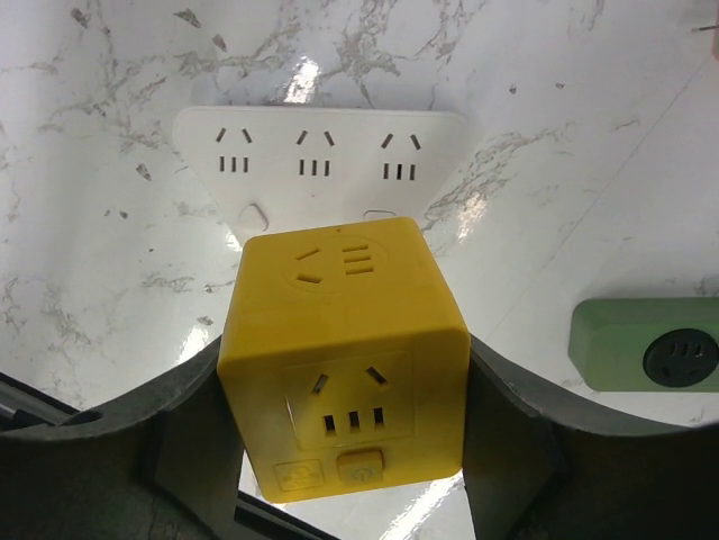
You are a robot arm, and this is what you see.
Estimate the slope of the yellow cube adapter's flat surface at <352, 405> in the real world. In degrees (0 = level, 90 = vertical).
15°.
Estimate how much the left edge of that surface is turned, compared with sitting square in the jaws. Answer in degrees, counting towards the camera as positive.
6
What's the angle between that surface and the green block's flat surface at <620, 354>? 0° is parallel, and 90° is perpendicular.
15°.
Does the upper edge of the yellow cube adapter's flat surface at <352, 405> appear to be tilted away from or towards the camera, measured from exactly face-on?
Towards.
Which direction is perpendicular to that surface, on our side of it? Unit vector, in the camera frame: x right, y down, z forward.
(0.12, 0.46, -0.88)
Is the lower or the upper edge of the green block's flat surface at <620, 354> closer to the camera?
Upper.
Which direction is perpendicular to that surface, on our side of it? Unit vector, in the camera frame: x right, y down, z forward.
(-0.13, 0.37, -0.92)
